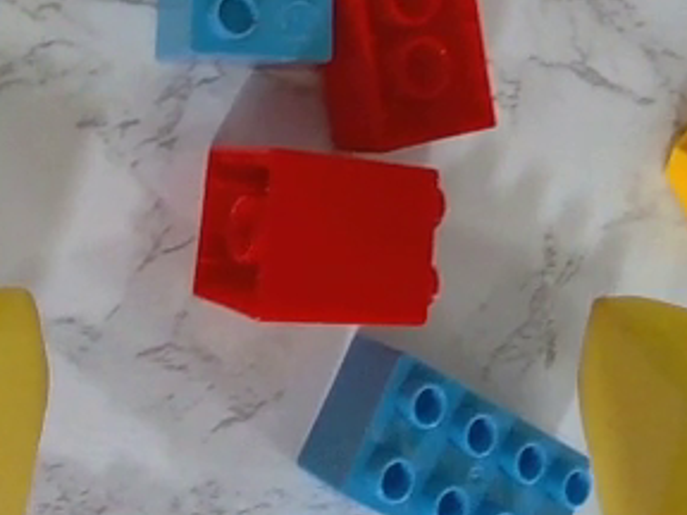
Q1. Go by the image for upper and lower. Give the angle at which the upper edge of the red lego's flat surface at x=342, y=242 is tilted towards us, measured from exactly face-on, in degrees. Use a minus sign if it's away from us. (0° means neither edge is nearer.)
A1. 7

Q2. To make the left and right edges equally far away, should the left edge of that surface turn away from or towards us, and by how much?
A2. turn it away from us by 30 deg

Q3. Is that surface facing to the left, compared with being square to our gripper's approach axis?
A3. no

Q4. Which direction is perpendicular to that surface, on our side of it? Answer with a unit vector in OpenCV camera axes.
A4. [0.50, 0.11, -0.86]

